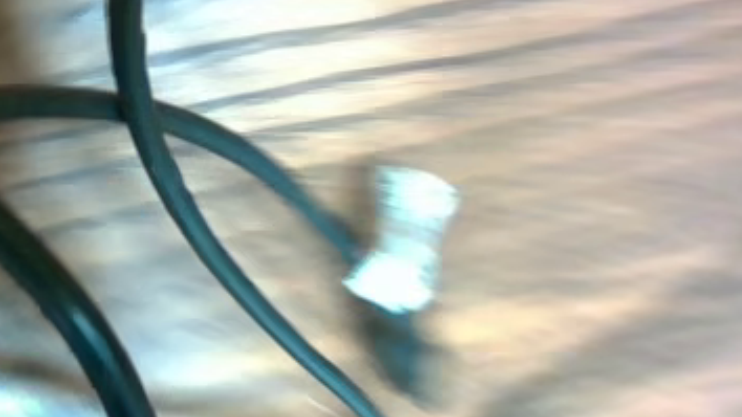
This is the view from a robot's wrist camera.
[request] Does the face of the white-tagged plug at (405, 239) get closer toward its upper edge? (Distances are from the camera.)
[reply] Yes
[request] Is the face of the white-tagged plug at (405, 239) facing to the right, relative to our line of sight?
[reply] Yes
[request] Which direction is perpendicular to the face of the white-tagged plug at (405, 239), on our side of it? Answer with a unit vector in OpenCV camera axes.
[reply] x=0.53, y=0.28, z=-0.80
